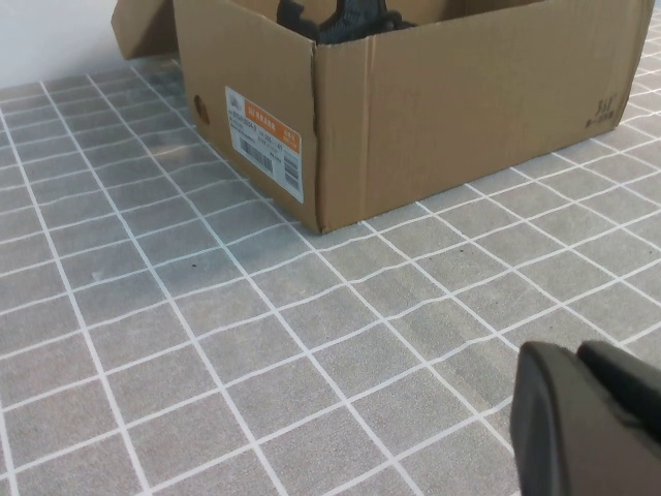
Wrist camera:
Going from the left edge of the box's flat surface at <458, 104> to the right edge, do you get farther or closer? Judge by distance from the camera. farther
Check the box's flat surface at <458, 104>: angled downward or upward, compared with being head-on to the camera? down
